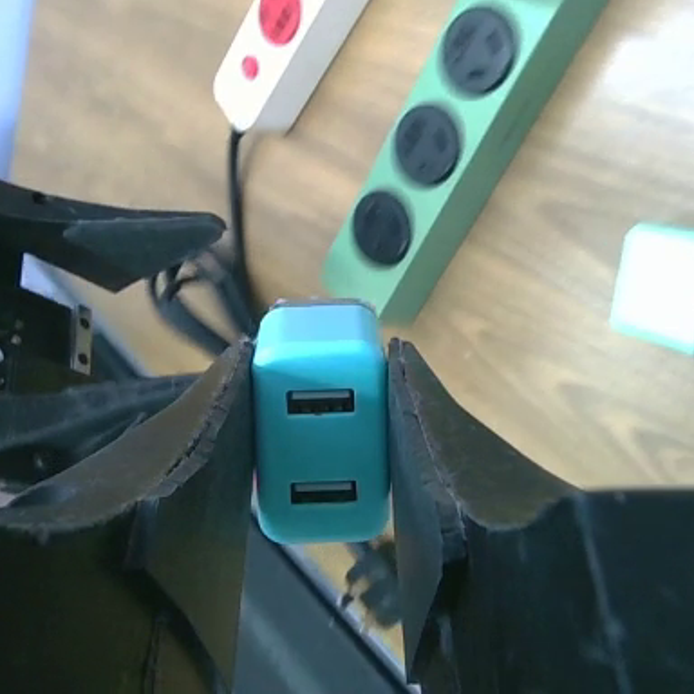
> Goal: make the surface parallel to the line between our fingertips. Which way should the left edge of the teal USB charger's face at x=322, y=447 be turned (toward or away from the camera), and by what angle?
0 deg
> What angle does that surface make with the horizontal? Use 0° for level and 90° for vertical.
45 deg
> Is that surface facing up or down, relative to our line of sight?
Down
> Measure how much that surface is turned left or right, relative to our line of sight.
Left by 3 deg
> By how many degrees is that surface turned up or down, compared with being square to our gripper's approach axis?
Up by 37 deg
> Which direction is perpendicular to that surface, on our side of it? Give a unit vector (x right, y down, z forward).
x=-0.01, y=0.33, z=-0.94
